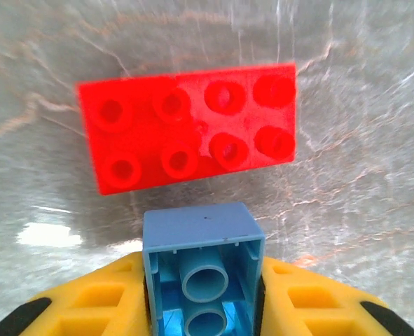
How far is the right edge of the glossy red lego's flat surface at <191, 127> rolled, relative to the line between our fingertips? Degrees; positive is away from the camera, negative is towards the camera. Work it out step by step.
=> Normal (right, down, forward): [0.30, 0.25, -0.92]
Line between the fingertips: [1.00, -0.02, 0.00]
Result: 17
